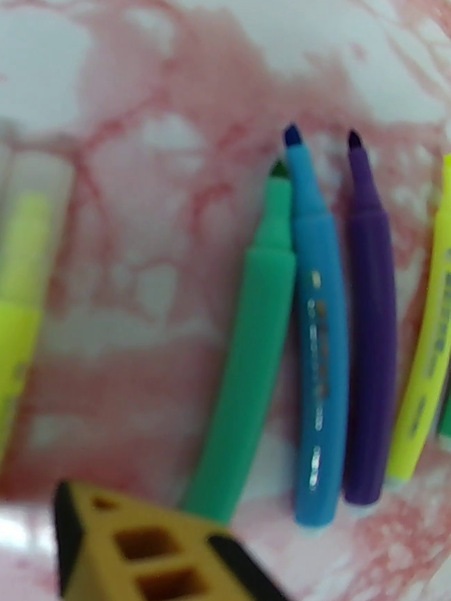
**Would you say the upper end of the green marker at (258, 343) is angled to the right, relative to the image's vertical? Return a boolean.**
True

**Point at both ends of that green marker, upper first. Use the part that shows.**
(279, 162) and (205, 518)

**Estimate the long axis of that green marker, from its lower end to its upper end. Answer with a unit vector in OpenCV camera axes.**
(0.18, -0.98, 0.07)

